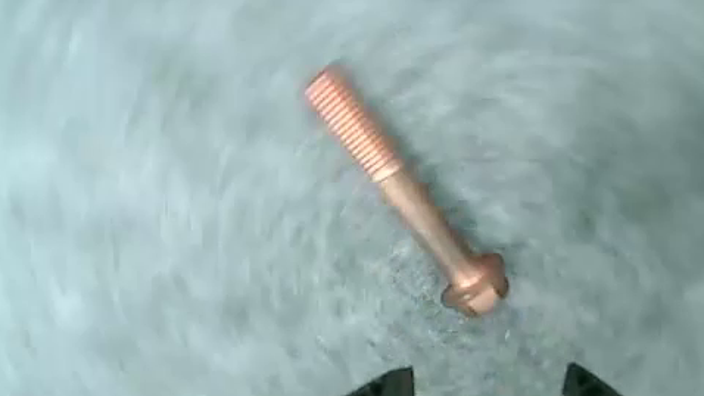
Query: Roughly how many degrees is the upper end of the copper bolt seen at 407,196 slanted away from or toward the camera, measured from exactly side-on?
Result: toward by 12 degrees
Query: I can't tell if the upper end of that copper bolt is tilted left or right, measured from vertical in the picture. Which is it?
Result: left
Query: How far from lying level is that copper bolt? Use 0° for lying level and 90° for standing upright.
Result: 3 degrees
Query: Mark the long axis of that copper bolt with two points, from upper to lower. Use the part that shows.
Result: 315,76 and 493,308
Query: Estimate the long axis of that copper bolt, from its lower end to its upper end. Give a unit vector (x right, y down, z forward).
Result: x=-0.62, y=-0.77, z=-0.15
